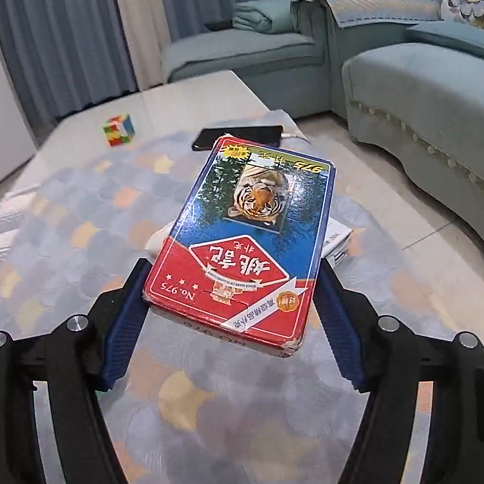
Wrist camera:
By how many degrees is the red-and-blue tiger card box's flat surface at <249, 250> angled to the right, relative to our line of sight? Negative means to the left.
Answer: 1
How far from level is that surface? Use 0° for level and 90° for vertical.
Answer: 18°
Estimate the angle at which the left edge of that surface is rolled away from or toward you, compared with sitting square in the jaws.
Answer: Away from me by 2°
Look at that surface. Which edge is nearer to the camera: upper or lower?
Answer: The lower edge
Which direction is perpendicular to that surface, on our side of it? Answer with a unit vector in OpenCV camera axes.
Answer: (-0.01, -0.46, -0.89)
